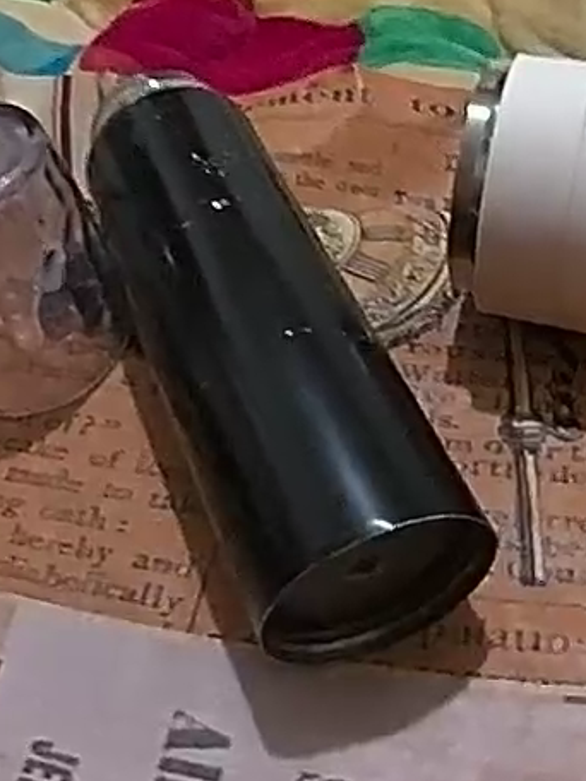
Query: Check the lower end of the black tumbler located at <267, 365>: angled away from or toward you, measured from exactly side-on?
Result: toward
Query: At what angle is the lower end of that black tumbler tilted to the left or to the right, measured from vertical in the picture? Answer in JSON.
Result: {"direction": "right", "degrees": 26}
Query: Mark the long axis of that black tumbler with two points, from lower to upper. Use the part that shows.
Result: <402, 637> and <135, 88>
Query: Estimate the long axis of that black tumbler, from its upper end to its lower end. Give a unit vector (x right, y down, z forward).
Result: [0.36, 0.72, -0.60]
